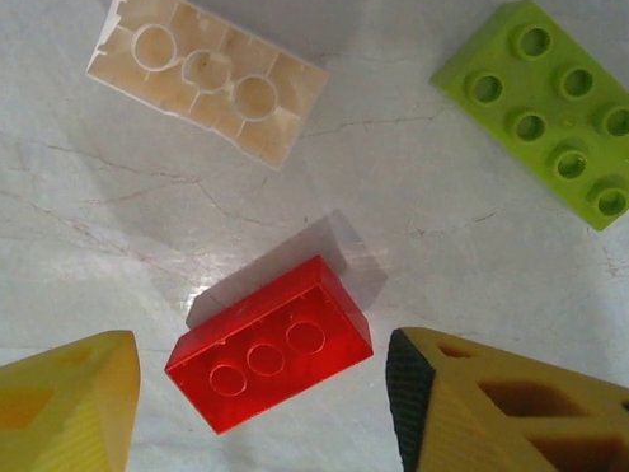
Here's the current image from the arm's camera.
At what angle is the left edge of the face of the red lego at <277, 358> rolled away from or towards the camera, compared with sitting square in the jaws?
Away by 7 deg
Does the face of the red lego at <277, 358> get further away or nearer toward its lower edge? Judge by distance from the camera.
Further away
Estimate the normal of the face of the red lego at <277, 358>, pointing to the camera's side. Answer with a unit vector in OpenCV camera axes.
[-0.03, 0.37, -0.93]
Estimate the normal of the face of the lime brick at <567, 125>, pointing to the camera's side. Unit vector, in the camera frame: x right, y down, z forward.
[-0.01, 0.36, -0.93]
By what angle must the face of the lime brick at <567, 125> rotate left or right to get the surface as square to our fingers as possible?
Turn it right by 7 deg
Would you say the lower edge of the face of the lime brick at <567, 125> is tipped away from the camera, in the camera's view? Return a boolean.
True
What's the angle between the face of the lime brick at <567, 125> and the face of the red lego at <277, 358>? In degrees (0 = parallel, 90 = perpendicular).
1 deg
